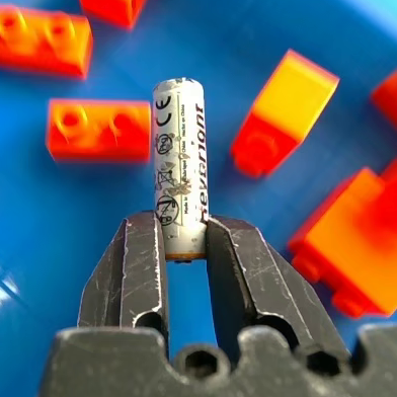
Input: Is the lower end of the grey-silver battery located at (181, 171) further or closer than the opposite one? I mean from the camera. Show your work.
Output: Ends: lower (185, 260); upper (177, 78)
Axis, upper to lower (right, down, forward): x=0.05, y=0.97, z=-0.22
Result: Closer.
